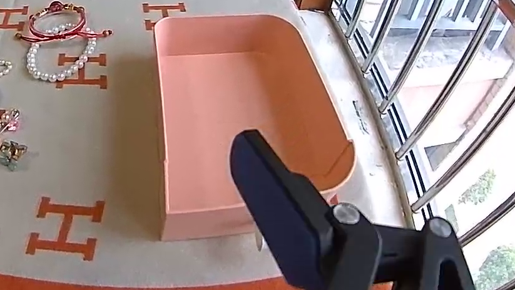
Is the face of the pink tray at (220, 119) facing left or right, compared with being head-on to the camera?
right

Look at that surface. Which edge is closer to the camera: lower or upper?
lower

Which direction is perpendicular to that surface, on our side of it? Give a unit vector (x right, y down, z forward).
(0.21, -0.53, -0.82)

